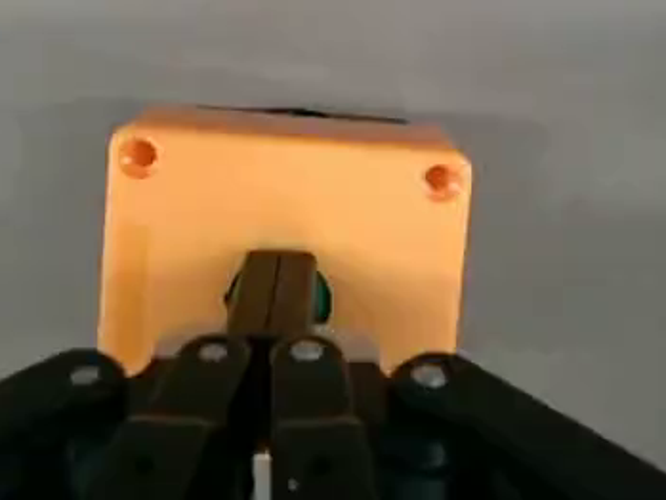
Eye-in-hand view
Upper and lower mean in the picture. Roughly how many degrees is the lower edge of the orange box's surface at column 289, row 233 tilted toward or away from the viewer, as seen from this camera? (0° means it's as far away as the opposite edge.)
Away by 14°
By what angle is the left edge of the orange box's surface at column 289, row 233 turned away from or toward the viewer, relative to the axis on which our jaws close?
Toward by 3°
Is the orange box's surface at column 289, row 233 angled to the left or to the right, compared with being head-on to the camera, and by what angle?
0°
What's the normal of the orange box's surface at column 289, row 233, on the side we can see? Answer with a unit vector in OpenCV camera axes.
(0.06, 0.27, -0.96)
